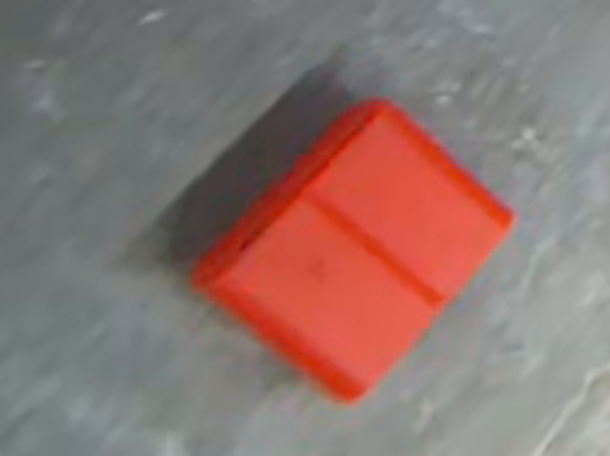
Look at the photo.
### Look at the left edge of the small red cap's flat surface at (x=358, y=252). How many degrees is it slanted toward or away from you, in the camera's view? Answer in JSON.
{"direction": "toward", "degrees": 19}

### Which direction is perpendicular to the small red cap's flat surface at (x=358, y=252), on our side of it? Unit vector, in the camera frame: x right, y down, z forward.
[0.29, 0.12, -0.95]

